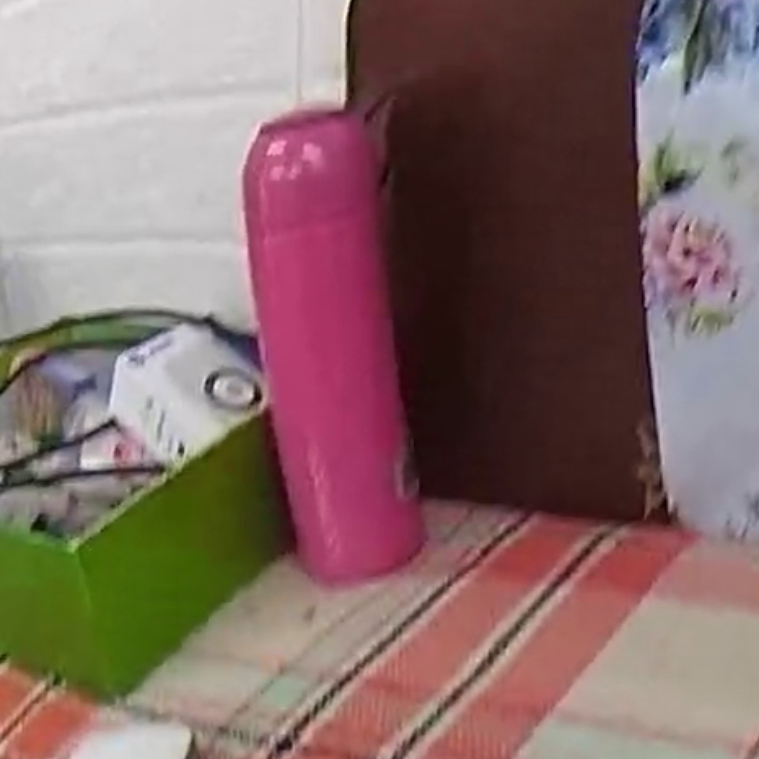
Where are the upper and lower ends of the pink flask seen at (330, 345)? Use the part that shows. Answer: (324, 109) and (359, 579)
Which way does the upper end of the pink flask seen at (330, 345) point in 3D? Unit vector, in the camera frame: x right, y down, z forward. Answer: [-0.11, -0.96, -0.26]
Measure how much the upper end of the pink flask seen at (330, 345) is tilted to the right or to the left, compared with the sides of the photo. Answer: To the left by 4 deg
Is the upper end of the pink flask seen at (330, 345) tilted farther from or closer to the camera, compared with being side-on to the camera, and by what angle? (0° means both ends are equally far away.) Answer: Closer to the camera by 13 deg
